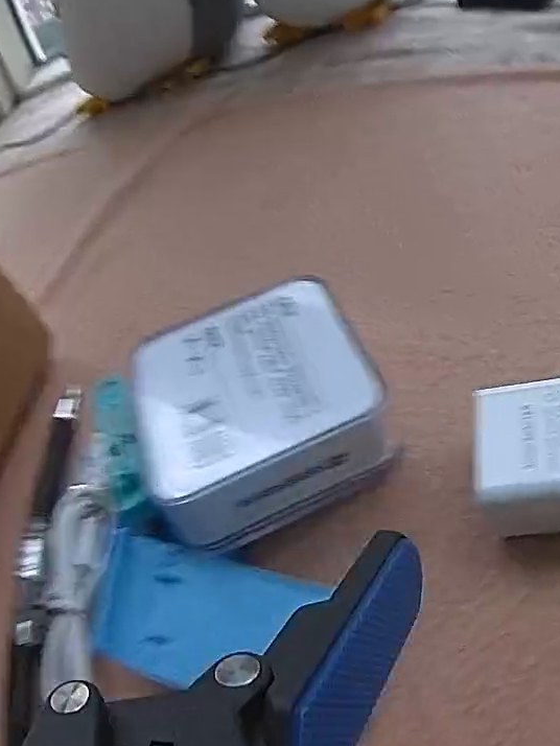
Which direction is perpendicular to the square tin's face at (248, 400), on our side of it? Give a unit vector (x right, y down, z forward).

x=-0.28, y=-0.68, z=-0.68

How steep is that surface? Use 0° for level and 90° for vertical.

11°

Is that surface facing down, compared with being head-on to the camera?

no

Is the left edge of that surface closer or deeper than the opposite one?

deeper

